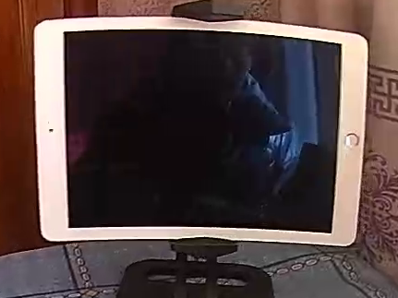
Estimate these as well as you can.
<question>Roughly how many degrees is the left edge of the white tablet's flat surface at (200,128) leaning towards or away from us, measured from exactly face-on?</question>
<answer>towards by 6°</answer>
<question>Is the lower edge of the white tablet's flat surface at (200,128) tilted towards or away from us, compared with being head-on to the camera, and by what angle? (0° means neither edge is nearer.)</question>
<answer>away by 1°</answer>
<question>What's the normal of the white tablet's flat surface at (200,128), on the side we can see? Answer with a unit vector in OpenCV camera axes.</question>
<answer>[0.10, 0.06, -0.99]</answer>
